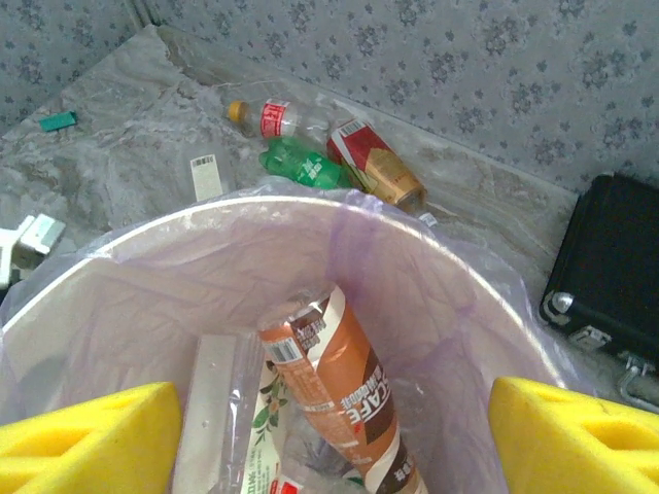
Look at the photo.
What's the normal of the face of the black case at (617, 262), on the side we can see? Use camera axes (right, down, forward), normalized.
x=-0.05, y=-0.47, z=-0.88
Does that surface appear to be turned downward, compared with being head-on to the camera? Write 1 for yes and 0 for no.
0
